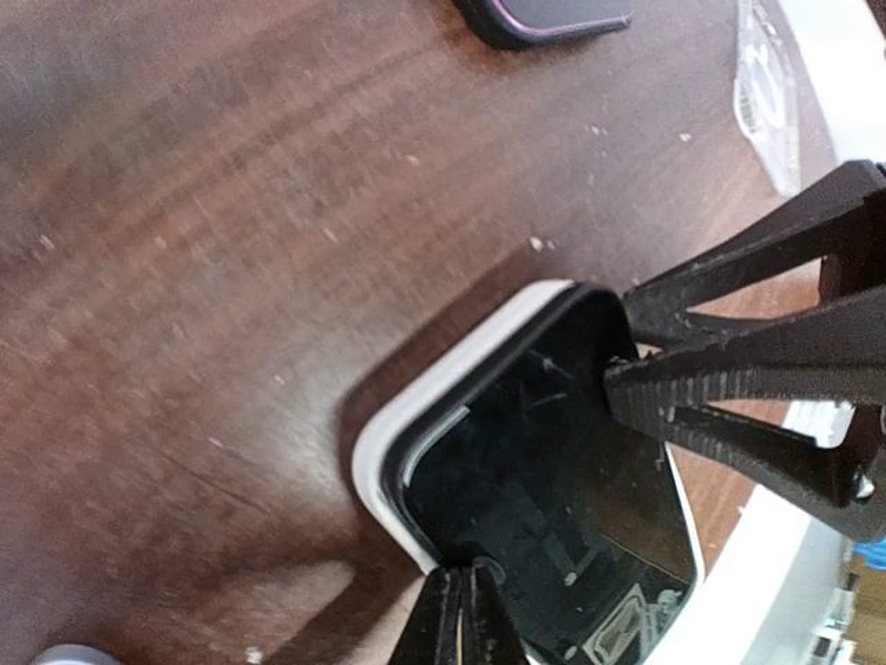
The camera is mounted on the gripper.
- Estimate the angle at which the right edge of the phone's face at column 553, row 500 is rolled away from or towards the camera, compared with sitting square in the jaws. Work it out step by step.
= Normal (right, down, forward): [0.47, 0.04, -0.88]
Line between the fingertips: [1.00, 0.00, -0.04]
Result: Away by 30°.
